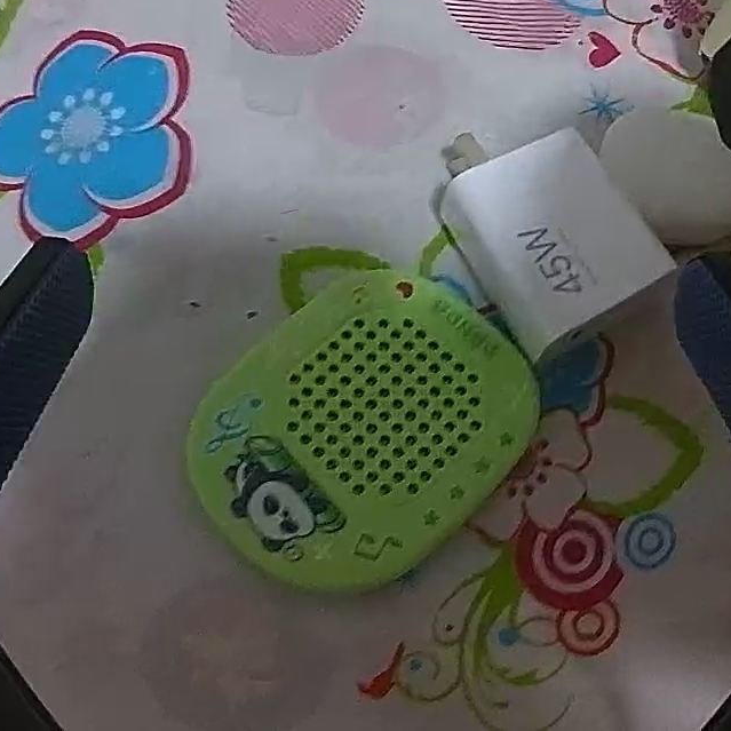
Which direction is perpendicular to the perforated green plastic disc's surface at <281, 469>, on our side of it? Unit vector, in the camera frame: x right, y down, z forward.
x=0.00, y=-0.29, z=-0.96
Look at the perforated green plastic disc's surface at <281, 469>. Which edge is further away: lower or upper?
upper
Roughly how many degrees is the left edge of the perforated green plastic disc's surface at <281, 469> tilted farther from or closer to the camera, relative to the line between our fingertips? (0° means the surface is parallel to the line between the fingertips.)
0°
